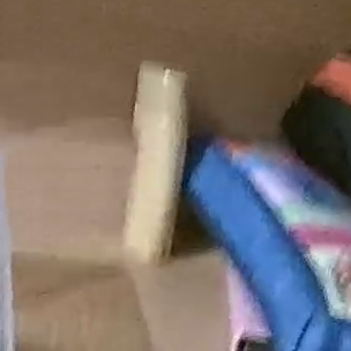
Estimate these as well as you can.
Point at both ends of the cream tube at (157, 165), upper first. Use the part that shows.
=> (164, 63) and (144, 267)
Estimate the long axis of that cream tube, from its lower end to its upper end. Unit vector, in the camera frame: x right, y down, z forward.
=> (0.15, -0.93, -0.33)
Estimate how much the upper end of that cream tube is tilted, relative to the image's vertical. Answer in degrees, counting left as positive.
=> -6
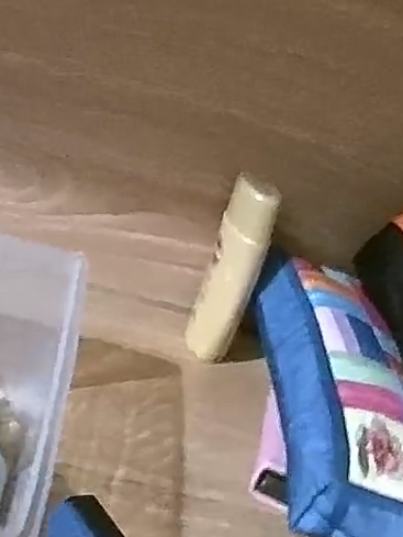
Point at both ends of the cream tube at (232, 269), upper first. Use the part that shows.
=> (259, 179) and (200, 358)
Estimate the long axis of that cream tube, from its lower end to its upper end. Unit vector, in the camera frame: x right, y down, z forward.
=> (0.30, -0.86, -0.42)
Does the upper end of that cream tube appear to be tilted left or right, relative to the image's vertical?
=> Right
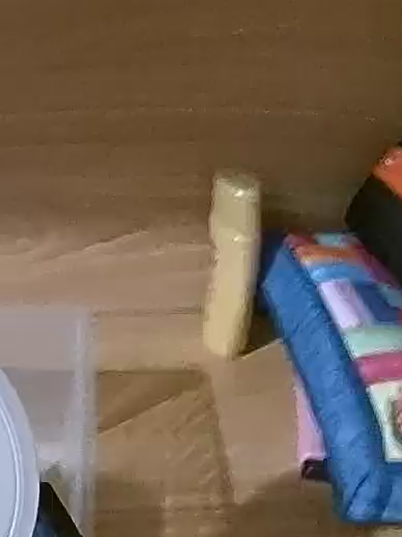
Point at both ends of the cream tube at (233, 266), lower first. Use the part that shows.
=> (223, 359) and (237, 173)
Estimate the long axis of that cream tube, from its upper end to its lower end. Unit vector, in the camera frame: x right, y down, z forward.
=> (-0.05, 0.87, 0.49)
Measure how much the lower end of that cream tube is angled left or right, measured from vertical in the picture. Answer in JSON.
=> {"direction": "left", "degrees": 4}
